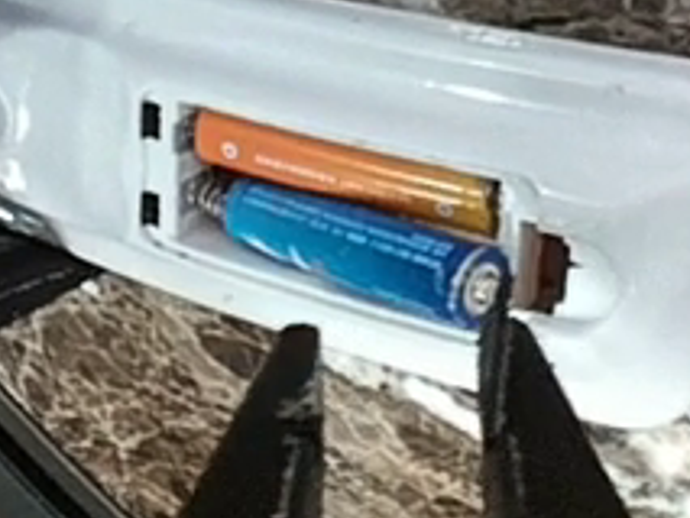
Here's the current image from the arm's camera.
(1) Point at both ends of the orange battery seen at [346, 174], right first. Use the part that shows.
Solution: [502, 211] and [191, 132]
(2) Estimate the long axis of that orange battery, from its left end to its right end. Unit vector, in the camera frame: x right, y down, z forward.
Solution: x=0.90, y=0.26, z=-0.35
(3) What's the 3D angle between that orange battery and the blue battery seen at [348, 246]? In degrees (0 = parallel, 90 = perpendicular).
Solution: 6°
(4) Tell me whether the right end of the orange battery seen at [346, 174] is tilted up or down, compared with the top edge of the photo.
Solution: down
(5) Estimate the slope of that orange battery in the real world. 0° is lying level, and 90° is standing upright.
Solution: 1°
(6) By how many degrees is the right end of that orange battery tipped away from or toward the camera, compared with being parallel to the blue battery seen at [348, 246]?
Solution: away from the camera by 5°
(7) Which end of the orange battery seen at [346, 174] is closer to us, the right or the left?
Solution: the right end
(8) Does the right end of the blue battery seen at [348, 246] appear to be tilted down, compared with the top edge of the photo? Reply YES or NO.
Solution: YES
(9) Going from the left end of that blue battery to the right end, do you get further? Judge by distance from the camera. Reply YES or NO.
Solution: NO
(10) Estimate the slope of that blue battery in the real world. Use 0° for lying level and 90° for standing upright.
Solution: 4°
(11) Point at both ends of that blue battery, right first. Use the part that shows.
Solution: [502, 295] and [195, 190]
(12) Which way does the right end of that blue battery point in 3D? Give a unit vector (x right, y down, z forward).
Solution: x=0.85, y=0.30, z=-0.43
